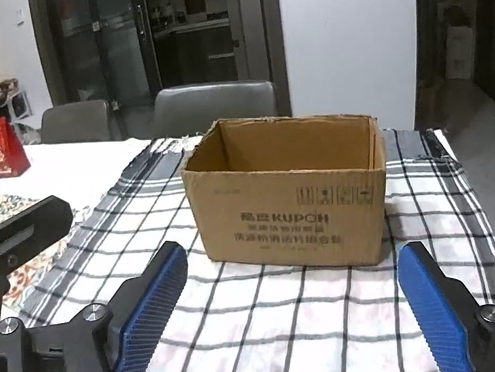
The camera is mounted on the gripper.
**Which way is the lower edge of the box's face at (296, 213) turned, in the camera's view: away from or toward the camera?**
Away.

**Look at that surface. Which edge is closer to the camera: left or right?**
Right.

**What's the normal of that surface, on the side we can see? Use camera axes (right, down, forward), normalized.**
x=-0.25, y=0.58, z=-0.78

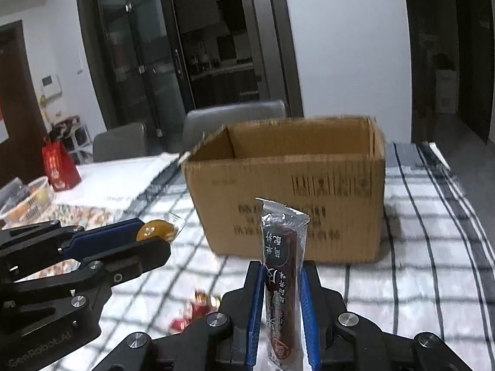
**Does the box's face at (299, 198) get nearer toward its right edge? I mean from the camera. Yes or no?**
Yes.

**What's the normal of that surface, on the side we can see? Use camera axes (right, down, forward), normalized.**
x=-0.34, y=0.52, z=-0.78

